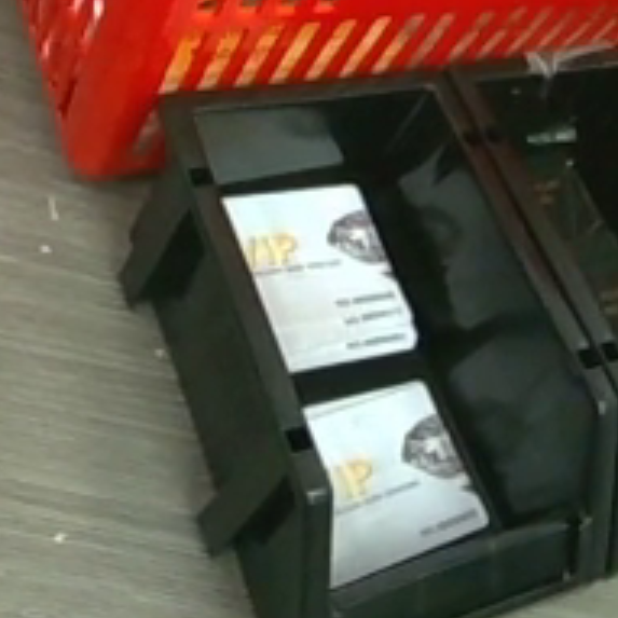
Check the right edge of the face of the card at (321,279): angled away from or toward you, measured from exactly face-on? away
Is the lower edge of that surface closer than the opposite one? yes
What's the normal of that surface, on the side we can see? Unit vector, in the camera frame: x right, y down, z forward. x=0.36, y=-0.44, z=-0.82
